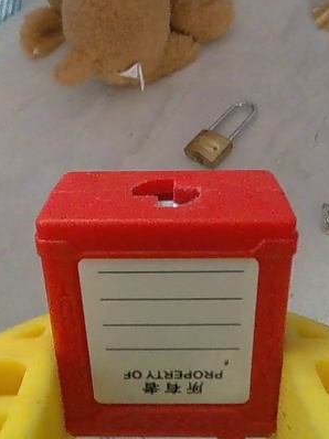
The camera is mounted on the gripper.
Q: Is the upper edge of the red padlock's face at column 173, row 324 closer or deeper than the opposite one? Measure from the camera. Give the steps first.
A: Normal (right, down, forward): [-0.02, 0.41, -0.91]
Result: Closer
